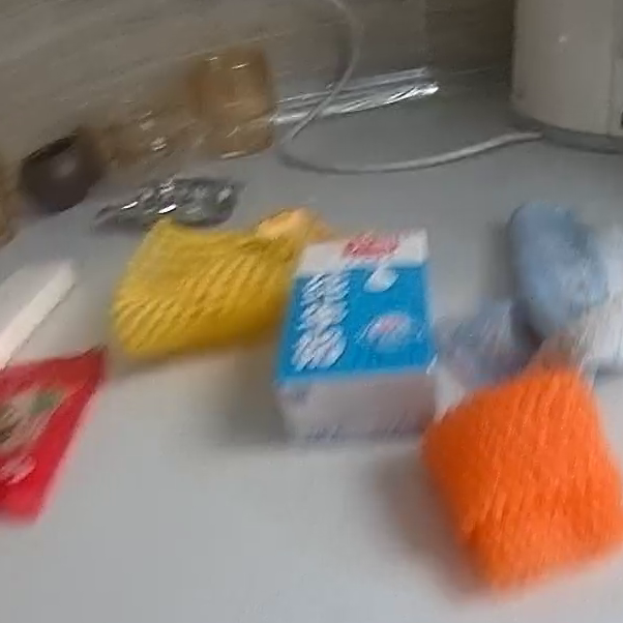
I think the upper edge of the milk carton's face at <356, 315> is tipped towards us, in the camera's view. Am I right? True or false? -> false
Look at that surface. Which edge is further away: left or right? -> left
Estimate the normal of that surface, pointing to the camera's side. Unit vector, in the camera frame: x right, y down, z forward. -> [-0.19, -0.79, -0.58]
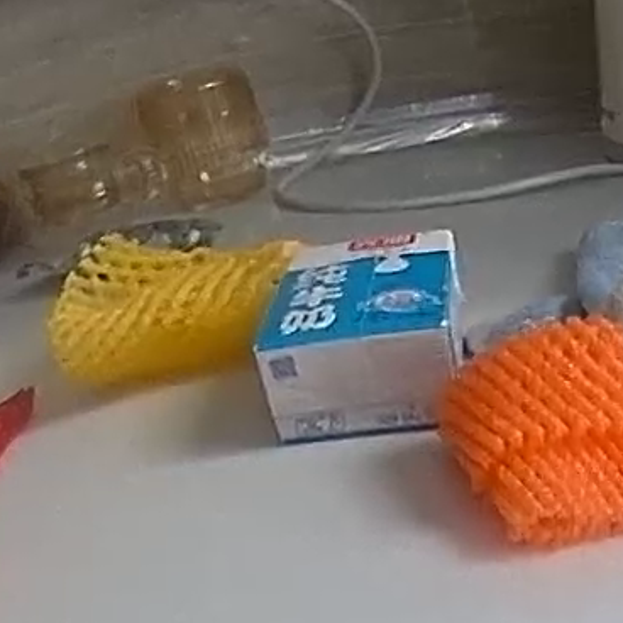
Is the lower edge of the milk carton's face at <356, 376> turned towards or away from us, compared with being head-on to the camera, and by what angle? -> away by 27 degrees
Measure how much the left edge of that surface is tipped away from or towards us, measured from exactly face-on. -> away by 6 degrees
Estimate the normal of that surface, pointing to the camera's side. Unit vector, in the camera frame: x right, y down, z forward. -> [-0.12, 0.40, -0.91]
